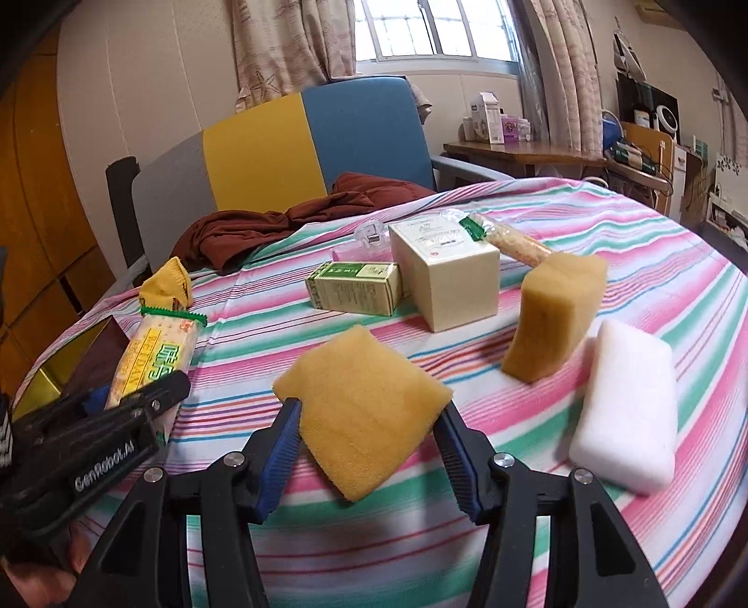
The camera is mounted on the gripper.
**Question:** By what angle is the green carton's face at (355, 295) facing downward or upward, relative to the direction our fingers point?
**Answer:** downward by 24 degrees

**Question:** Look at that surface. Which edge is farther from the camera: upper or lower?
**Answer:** the lower edge

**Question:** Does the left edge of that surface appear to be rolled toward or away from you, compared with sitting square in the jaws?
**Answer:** away from me

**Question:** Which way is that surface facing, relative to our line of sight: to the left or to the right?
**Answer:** to the left

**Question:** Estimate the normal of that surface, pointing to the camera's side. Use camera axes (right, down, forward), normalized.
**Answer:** x=-0.38, y=0.51, z=-0.77

